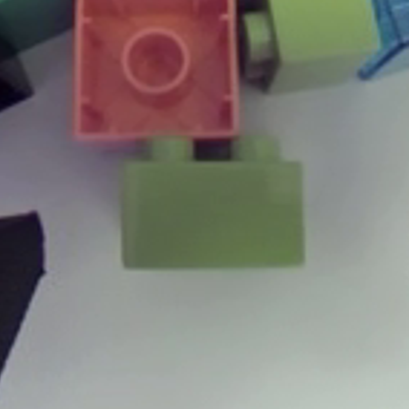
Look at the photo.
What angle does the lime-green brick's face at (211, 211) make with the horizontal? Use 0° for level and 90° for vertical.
1°.
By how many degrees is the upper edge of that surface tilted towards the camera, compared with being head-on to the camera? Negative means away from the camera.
1
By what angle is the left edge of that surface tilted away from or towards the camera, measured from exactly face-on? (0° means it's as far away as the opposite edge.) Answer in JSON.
{"direction": "towards", "degrees": 1}
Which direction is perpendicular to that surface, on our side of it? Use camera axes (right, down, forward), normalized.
[0.00, 0.01, -1.00]
